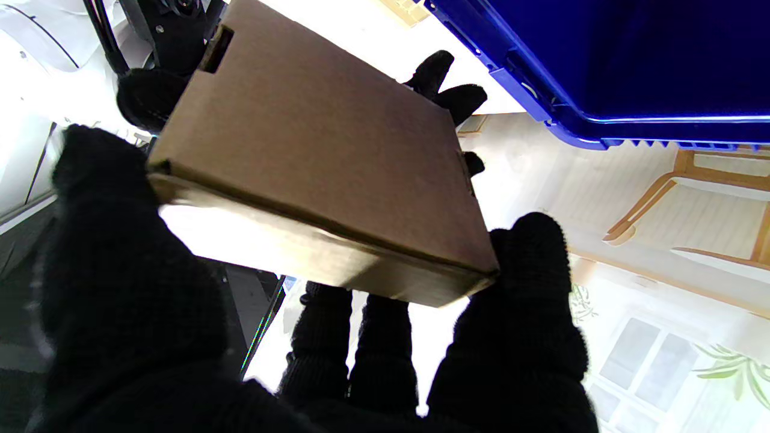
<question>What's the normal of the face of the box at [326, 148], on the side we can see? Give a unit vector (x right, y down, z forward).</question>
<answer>(0.48, -0.58, -0.66)</answer>
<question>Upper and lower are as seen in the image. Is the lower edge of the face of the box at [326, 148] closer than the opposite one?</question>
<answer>Yep</answer>
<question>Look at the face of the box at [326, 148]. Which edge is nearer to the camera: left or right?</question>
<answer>The left edge</answer>
